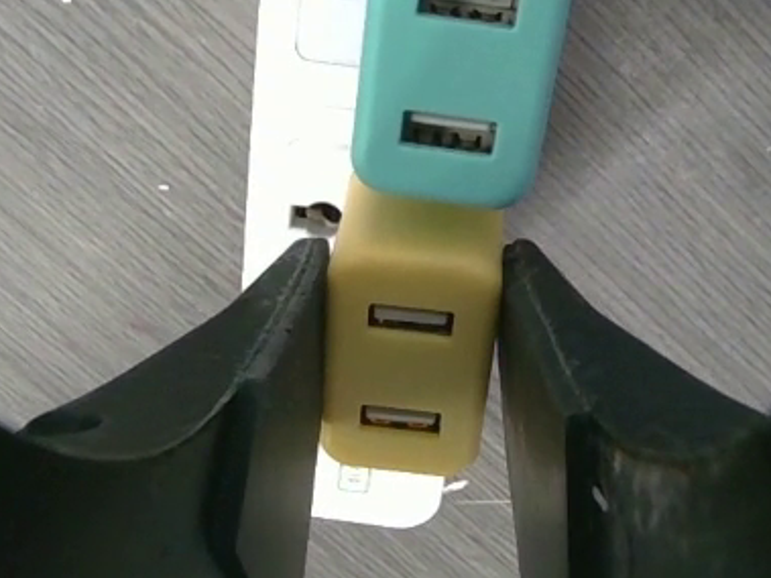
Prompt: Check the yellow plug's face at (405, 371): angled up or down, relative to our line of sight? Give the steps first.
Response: Normal (right, down, forward): (-0.07, 0.46, -0.89)
Result: down

